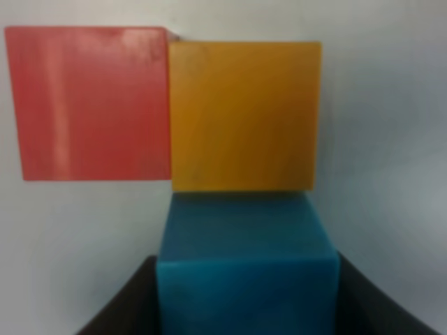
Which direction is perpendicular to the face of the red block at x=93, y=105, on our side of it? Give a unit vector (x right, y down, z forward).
x=0.07, y=0.26, z=-0.96
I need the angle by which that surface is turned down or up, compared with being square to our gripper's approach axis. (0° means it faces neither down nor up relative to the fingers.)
Up by 8 deg.
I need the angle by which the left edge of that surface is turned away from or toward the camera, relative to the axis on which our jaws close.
Toward by 2 deg.
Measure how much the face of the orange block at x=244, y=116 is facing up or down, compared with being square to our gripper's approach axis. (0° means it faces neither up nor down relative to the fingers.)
Up by 8 deg.
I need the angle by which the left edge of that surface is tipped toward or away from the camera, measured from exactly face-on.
Toward by 5 deg.
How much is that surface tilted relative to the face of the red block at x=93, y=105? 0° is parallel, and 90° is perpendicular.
2 deg.
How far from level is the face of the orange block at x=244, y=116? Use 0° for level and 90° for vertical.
2 deg.
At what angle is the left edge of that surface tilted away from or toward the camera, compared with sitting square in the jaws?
Toward by 1 deg.
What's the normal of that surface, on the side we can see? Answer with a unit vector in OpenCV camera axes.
x=0.04, y=0.24, z=-0.97
